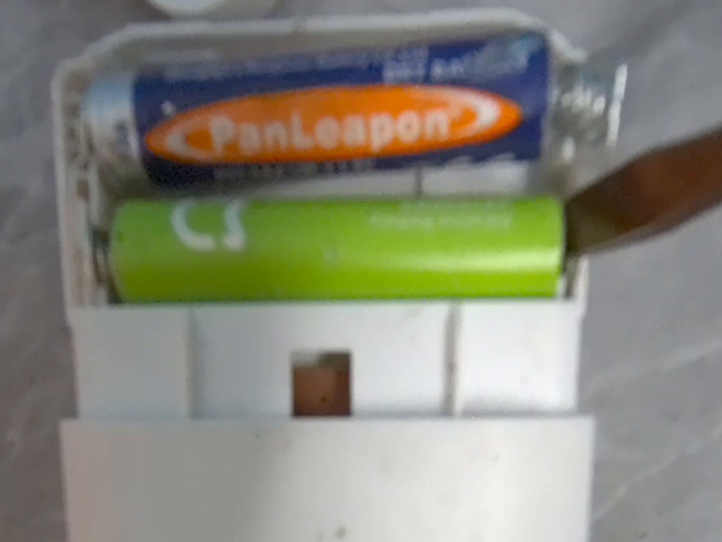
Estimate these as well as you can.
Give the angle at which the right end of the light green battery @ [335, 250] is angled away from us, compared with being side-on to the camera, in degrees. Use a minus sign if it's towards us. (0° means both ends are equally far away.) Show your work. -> Ends: right [564, 242]; left [106, 259]
Axis, left to right (right, down, forward): [1.00, -0.03, -0.02]
Result: -3
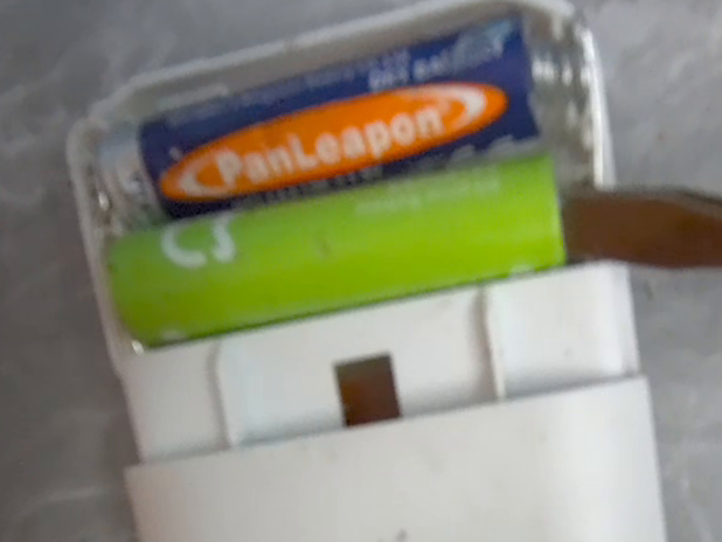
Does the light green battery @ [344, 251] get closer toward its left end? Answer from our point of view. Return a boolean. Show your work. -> Ends: left [113, 300]; right [560, 205]
Axis, right to left (right, down, forward): [-0.95, 0.20, 0.22]
Result: False
